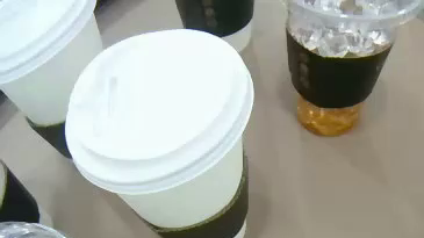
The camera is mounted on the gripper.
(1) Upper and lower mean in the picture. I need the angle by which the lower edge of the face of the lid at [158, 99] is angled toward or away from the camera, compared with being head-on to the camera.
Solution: toward by 40°
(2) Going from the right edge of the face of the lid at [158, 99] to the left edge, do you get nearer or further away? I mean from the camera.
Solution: further away
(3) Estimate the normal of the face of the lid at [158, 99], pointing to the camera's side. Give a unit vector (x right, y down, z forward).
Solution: [-0.10, -0.59, -0.80]
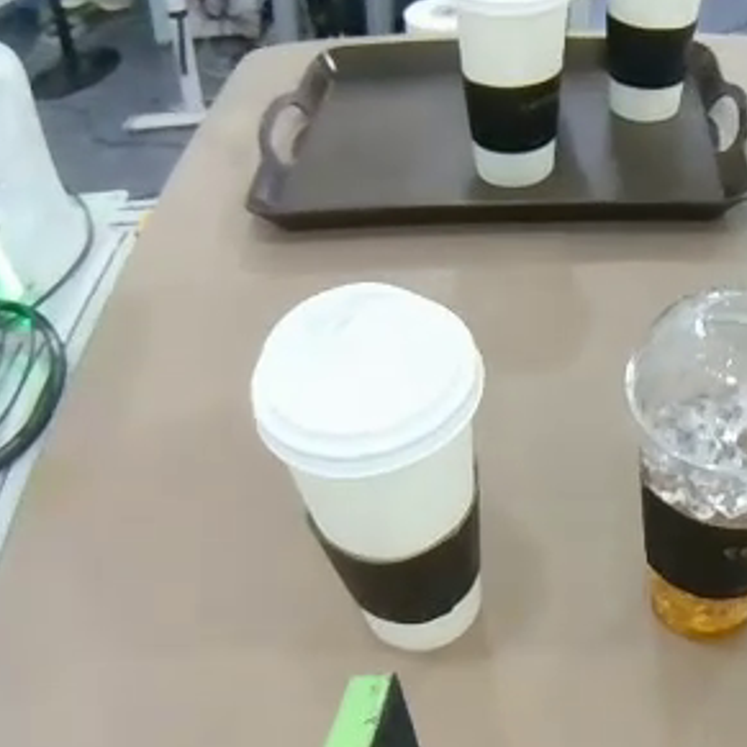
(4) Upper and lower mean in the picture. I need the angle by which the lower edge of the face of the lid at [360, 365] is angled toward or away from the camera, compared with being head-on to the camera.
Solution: toward by 44°
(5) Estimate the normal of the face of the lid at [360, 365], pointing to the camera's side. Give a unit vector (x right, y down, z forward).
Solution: [-0.12, -0.69, -0.72]
